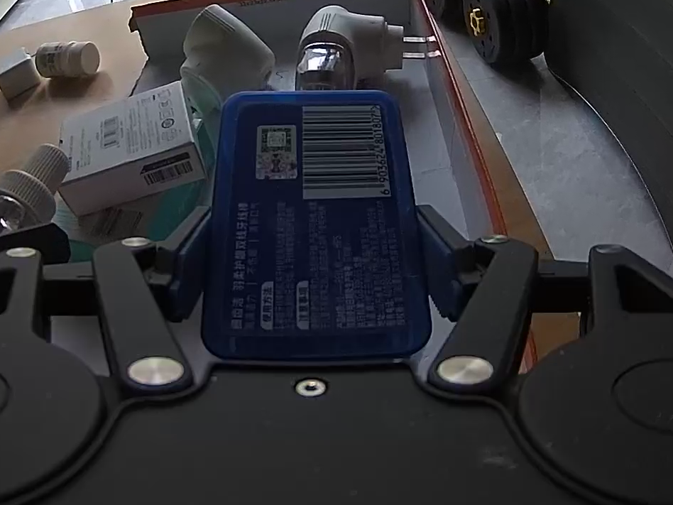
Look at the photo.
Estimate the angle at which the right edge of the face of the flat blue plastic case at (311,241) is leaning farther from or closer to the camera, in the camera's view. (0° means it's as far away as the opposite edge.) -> 0 degrees
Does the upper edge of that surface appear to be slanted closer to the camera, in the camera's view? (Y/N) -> N
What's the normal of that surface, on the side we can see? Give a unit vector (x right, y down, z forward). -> [0.03, -0.46, -0.89]
